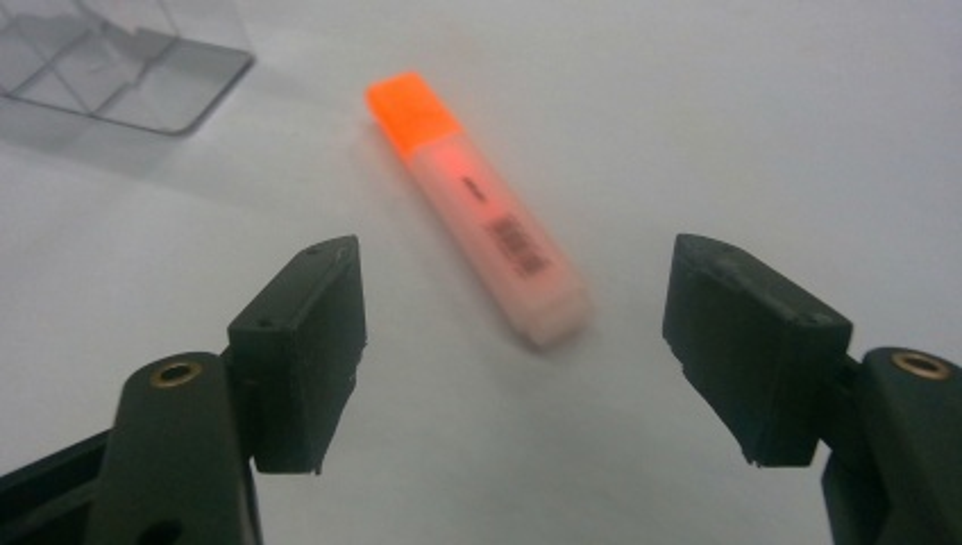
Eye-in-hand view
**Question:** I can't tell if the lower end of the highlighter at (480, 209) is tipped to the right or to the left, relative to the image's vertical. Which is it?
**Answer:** to the right

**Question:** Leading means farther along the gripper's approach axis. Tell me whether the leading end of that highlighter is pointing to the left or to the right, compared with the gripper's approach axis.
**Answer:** to the left

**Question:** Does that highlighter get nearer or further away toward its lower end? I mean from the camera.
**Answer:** nearer

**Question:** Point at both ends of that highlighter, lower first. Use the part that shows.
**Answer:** (568, 335) and (386, 75)

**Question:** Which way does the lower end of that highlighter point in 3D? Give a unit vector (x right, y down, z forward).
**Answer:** (0.48, 0.75, -0.45)

